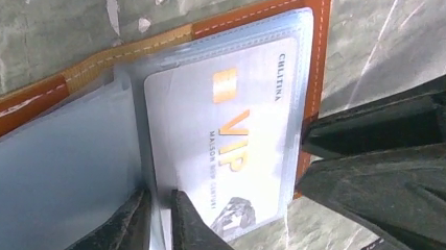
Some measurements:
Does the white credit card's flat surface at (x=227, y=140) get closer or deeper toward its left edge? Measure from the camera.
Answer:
Closer
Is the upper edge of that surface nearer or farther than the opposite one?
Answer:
Nearer
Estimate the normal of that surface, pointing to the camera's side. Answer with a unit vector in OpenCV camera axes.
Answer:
x=0.56, y=0.44, z=-0.70
